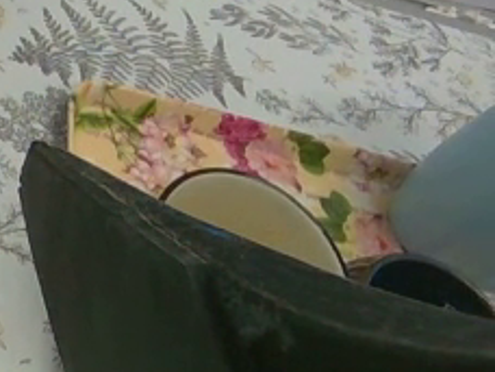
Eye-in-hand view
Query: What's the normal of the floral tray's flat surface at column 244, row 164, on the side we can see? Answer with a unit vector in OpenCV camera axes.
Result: (0.54, -0.49, -0.68)
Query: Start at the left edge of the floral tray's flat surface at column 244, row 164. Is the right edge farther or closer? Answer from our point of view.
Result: Farther.
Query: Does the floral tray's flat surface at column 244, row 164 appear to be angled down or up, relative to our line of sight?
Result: Up.
